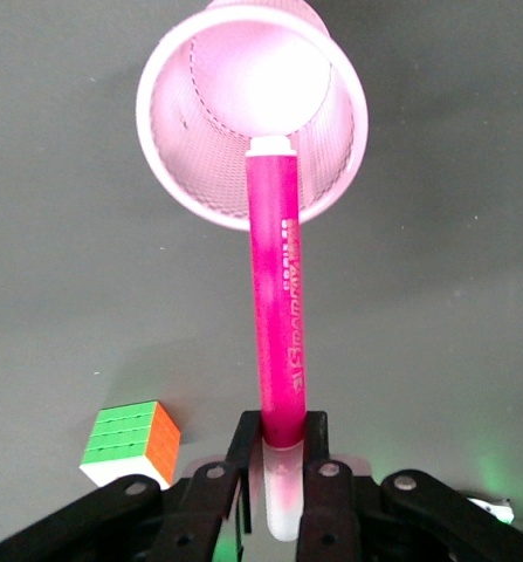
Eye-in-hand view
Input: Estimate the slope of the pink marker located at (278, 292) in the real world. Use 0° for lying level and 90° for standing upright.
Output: 25°
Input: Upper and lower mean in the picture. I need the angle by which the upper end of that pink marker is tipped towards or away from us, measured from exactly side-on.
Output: Towards by 17°
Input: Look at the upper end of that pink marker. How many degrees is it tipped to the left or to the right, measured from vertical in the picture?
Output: Left by 2°
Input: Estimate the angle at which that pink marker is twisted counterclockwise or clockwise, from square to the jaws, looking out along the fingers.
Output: 0°
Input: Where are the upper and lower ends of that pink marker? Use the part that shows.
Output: (273, 137) and (283, 448)
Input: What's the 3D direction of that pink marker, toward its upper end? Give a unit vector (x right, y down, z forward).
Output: (-0.04, -0.97, -0.24)
